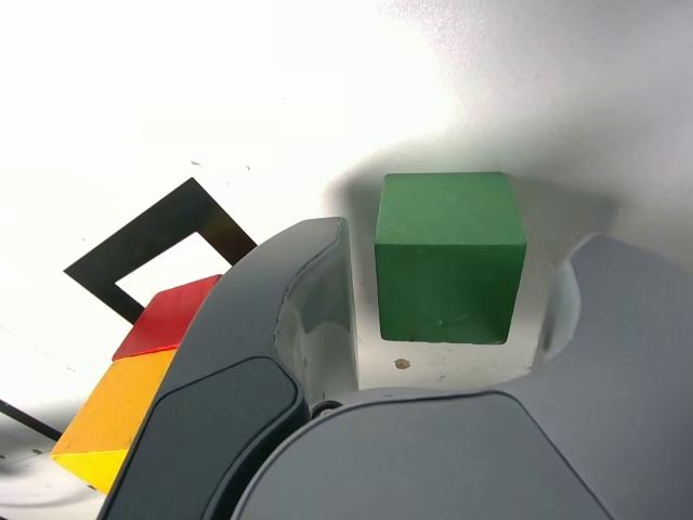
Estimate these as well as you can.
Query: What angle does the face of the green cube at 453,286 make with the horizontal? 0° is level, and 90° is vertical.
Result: 7°
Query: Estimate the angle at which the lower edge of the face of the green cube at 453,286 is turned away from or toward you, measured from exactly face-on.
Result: away from me by 36°
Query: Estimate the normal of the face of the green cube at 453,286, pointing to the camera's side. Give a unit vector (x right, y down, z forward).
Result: x=-0.11, y=0.54, z=-0.84
